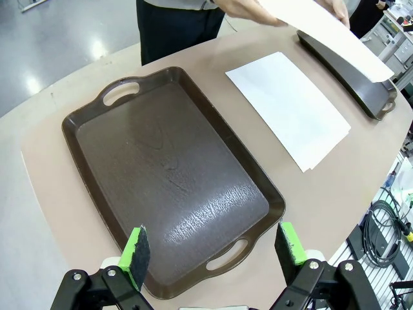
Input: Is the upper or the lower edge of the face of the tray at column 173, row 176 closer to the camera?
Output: Lower.
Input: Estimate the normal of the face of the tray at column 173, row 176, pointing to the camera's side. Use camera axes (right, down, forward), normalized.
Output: x=0.15, y=-0.38, z=-0.91
